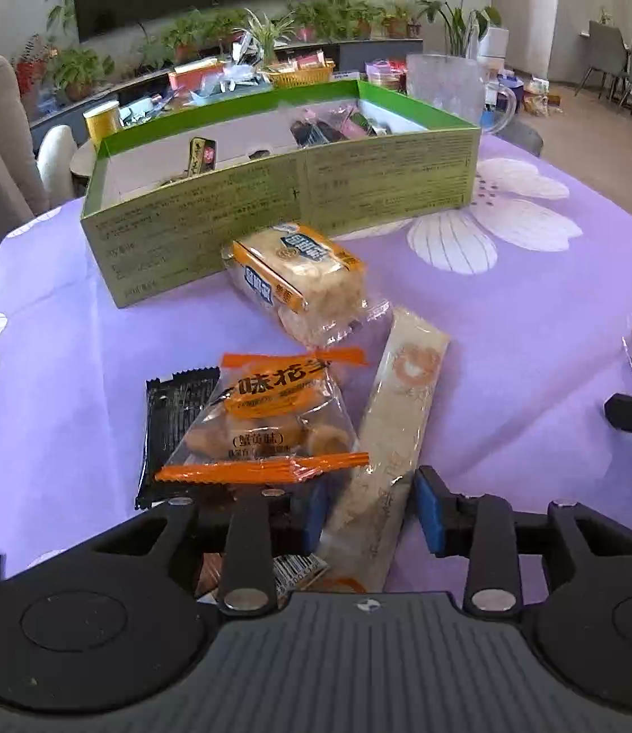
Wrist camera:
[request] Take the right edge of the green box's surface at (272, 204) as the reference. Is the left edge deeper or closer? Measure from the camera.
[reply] Closer.
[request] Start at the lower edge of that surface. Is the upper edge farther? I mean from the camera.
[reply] No.
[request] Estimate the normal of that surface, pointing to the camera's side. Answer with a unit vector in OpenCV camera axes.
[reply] x=0.39, y=0.68, z=-0.62
